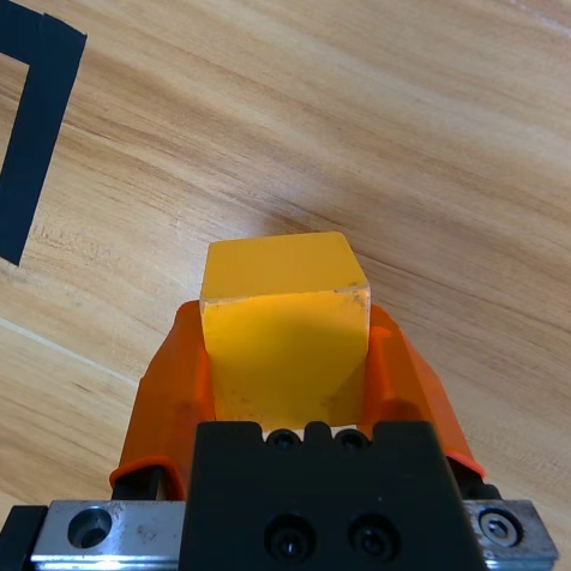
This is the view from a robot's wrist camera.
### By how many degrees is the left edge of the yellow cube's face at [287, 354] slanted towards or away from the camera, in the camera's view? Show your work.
Normal (right, down, forward): [0.06, 0.43, -0.90]
Result: Towards the camera by 4°

